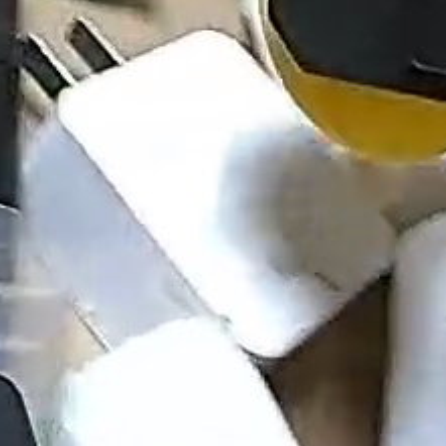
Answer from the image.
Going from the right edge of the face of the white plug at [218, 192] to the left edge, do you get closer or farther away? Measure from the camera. closer
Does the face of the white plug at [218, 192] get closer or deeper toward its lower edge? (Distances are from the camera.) closer
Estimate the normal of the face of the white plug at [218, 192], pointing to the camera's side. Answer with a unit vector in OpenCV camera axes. [0.52, -0.54, -0.66]
